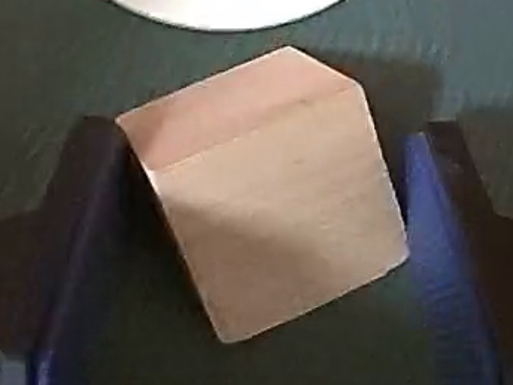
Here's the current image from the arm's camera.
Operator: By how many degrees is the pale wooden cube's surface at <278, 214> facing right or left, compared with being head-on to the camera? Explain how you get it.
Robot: Normal (right, down, forward): [0.31, 0.35, -0.88]
Result: right by 21°
